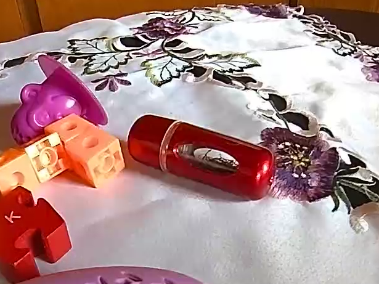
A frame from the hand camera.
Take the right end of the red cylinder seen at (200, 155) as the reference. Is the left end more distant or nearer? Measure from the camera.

More distant

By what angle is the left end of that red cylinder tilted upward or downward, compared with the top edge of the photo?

18 degrees upward

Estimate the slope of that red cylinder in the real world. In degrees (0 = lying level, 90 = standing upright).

3 degrees

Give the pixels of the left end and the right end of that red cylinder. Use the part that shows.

(128, 133) and (271, 180)

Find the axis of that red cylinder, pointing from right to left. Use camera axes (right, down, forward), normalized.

x=-0.91, y=-0.28, z=0.30

